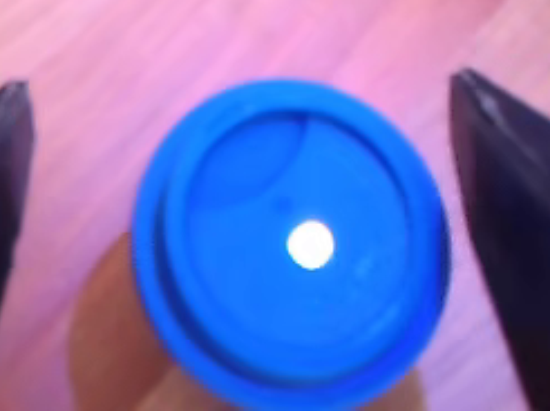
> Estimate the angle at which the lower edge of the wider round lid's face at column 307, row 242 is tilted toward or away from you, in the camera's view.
14° toward me
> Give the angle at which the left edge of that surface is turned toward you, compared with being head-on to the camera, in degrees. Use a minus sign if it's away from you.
10
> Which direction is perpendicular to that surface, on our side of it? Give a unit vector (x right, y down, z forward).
(0.15, -0.27, -0.95)
